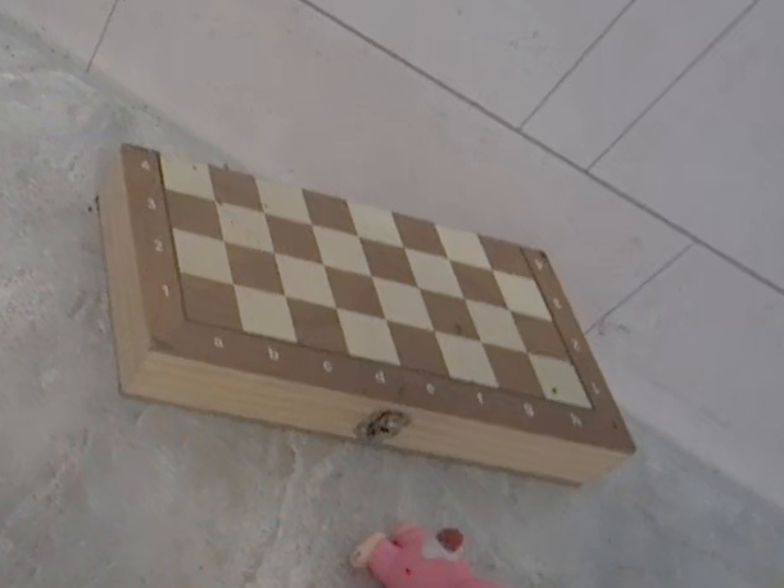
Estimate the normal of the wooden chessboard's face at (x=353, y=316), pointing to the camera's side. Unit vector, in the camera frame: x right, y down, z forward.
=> [0.58, -0.64, -0.51]
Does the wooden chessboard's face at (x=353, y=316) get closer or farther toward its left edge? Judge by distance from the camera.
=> closer
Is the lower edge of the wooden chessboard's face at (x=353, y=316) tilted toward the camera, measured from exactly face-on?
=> yes
